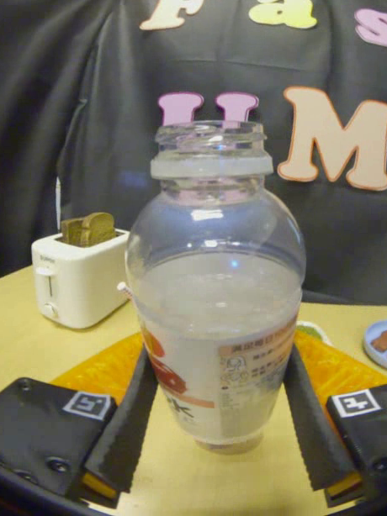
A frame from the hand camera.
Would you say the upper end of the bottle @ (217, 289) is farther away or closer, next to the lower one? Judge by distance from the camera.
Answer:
closer
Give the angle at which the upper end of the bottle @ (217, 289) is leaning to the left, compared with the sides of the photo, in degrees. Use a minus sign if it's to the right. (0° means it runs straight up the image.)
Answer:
2
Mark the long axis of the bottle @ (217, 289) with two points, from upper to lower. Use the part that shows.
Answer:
(213, 121) and (224, 452)
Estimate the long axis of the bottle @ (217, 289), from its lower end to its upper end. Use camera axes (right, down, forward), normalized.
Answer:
(-0.03, -0.98, -0.20)
